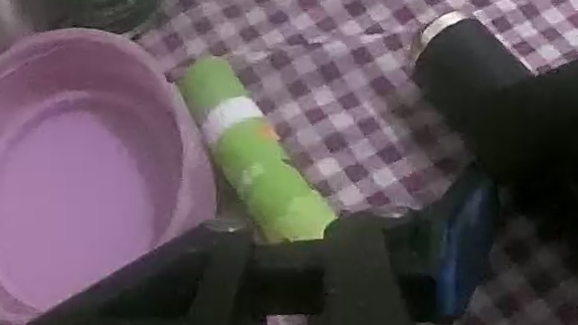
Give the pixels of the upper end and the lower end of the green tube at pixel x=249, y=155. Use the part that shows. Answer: x=194, y=62 and x=309, y=246
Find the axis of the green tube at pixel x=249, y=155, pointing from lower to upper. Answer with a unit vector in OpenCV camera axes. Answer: x=-0.50, y=-0.75, z=0.44
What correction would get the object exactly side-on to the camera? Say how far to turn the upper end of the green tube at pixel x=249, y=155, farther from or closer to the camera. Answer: turn it closer to the camera by 29°
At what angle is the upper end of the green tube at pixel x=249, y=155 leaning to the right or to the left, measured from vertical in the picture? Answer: left by 32°
